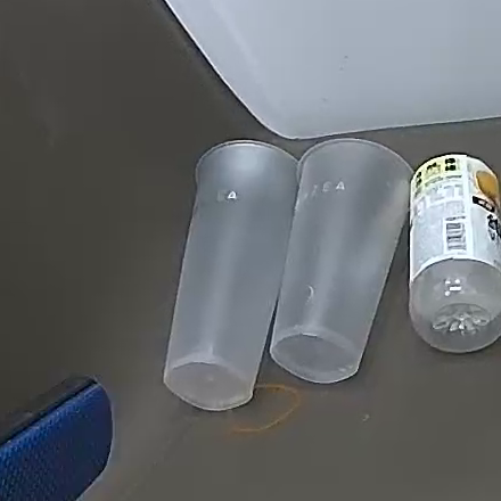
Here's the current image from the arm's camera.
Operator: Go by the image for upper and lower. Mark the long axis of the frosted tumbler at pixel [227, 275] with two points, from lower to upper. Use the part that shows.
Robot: [208, 410] and [249, 140]
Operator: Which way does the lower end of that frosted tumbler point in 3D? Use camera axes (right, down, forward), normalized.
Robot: x=-0.11, y=0.80, z=-0.59
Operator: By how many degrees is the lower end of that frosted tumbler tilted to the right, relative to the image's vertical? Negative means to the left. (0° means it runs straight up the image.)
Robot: -9
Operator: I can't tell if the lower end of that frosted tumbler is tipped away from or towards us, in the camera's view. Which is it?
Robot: Towards us
